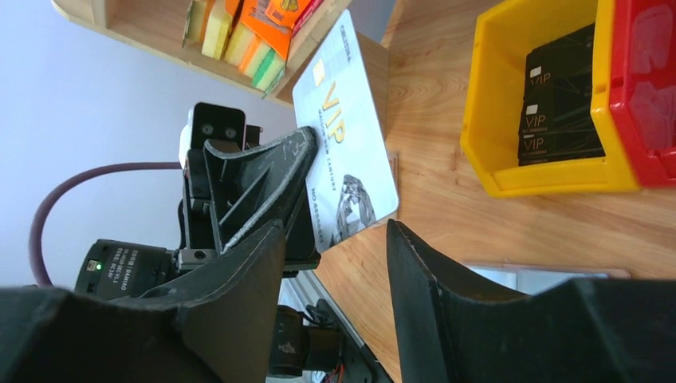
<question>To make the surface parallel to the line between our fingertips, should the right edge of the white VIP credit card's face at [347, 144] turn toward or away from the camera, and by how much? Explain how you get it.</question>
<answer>Normal (right, down, forward): x=-0.83, y=-0.04, z=-0.56
Line between the fingertips: x=1.00, y=-0.01, z=-0.01
Result: turn it away from the camera by 56 degrees</answer>
